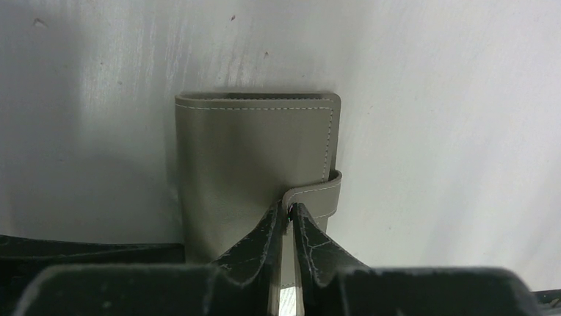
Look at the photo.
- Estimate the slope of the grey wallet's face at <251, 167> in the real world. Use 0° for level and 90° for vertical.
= 4°
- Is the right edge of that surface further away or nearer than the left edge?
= Further away
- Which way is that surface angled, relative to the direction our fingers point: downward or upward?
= Up
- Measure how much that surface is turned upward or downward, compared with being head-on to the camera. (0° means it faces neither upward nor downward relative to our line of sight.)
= 21° down
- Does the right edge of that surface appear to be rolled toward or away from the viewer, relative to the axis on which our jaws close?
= Away
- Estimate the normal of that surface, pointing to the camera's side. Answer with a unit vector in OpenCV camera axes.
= (0.27, 0.32, -0.91)
